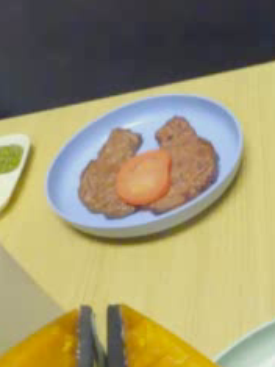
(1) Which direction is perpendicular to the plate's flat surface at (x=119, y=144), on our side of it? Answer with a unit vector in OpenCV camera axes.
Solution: x=-0.31, y=-0.66, z=-0.68
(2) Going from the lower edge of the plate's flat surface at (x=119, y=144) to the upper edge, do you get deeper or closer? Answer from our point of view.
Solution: Deeper
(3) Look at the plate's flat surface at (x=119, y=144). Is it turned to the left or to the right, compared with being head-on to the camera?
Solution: Left
